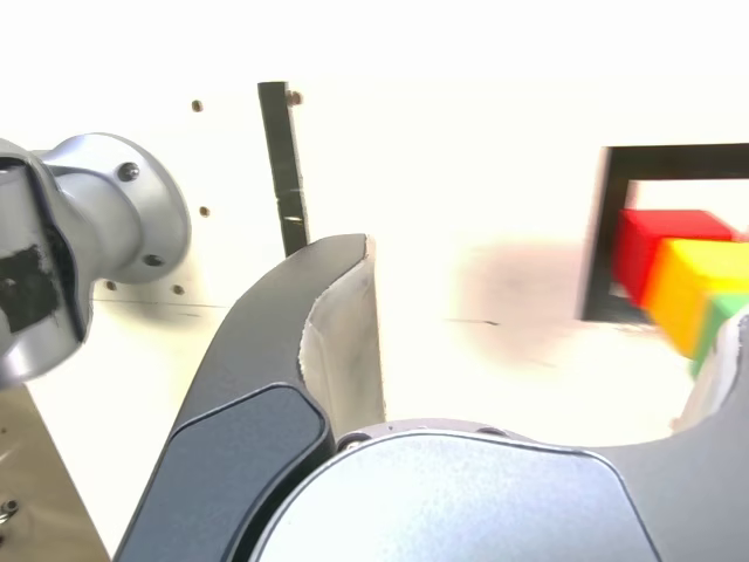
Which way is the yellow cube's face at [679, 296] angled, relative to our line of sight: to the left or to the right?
Left.
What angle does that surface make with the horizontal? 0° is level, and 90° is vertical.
83 deg.
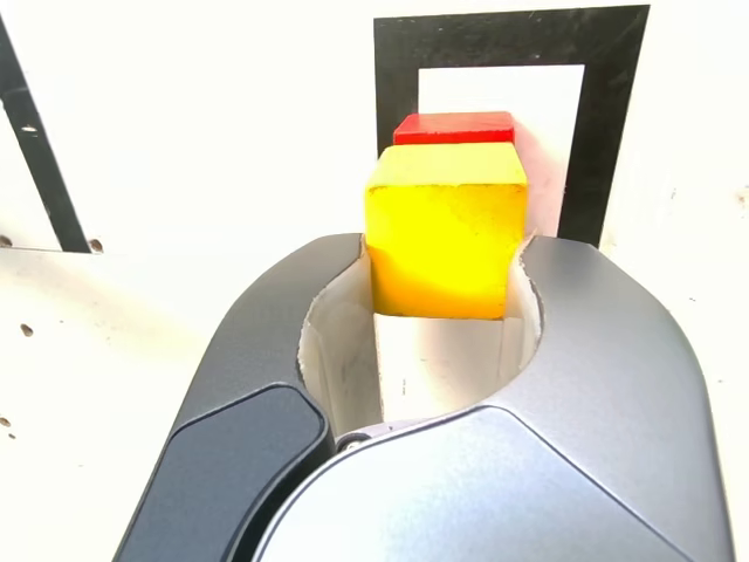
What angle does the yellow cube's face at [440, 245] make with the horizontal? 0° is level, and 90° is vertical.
10 deg.
